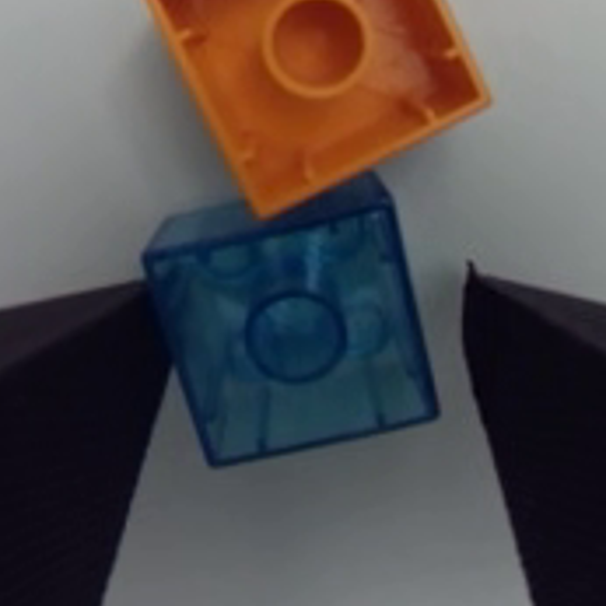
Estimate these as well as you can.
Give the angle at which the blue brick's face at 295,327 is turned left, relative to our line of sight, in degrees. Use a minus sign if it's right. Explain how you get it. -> Normal (right, down, forward): [-0.04, 0.35, -0.93]
Result: 3
